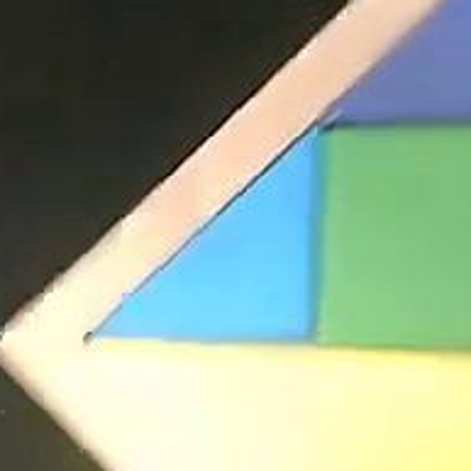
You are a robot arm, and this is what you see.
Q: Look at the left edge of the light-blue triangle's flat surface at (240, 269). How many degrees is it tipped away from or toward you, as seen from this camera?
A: Toward by 6 degrees
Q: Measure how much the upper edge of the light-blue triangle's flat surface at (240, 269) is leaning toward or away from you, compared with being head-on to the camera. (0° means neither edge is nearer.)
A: Away by 5 degrees
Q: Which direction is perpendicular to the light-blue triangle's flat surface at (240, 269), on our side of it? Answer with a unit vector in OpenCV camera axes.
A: x=0.09, y=-0.12, z=-0.99
